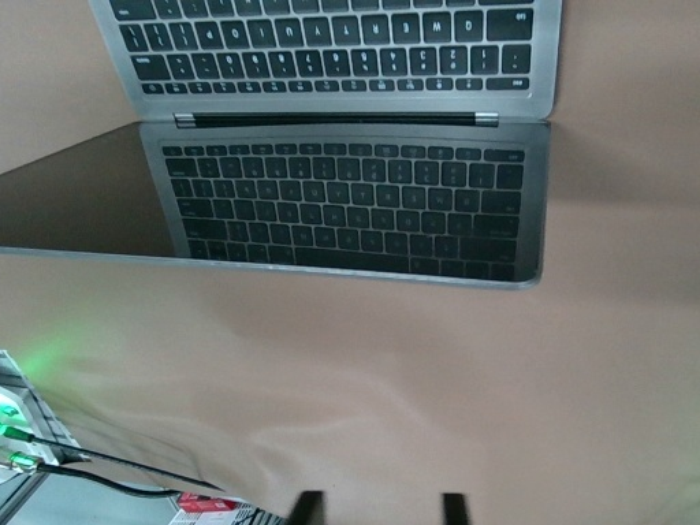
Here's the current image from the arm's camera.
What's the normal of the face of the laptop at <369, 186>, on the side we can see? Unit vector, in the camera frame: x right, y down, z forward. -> (-0.14, -0.87, -0.47)
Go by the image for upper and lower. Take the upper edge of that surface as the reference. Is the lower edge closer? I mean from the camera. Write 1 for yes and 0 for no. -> 1
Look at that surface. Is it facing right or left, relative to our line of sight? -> left
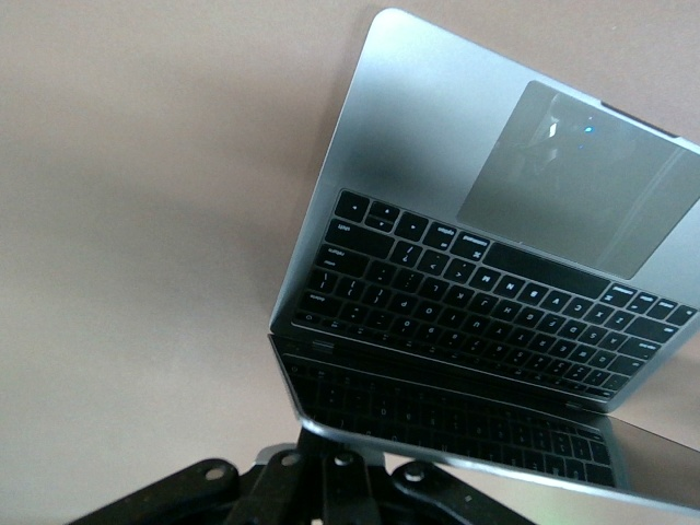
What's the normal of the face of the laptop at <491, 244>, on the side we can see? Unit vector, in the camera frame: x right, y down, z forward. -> (0.04, 0.52, -0.85)
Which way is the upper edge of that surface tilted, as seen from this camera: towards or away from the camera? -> towards the camera
